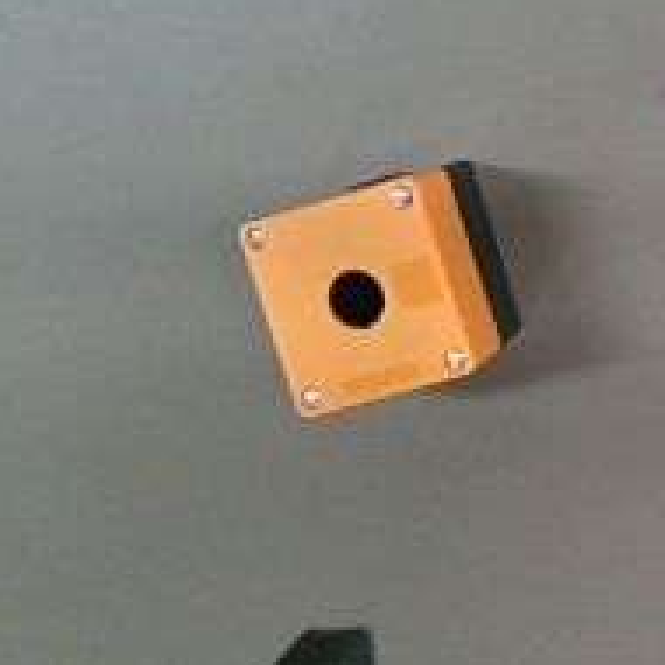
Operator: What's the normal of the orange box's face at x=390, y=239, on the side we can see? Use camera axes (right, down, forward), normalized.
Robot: x=-0.38, y=0.26, z=-0.89
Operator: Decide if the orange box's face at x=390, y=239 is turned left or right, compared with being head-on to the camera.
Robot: left
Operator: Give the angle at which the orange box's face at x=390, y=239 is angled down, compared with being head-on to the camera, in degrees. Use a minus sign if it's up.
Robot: 12
